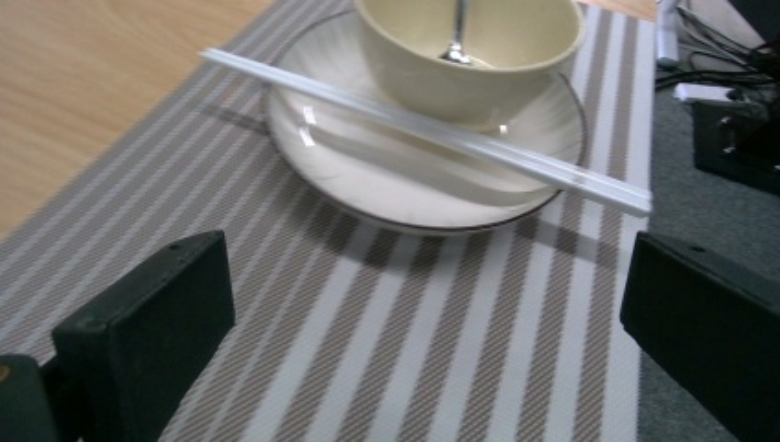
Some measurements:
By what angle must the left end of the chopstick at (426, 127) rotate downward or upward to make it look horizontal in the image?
turn it down by 19°

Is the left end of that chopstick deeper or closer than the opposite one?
deeper

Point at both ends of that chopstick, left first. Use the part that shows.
(202, 50) and (652, 206)

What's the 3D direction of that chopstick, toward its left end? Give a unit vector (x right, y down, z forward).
[-0.91, -0.36, 0.18]

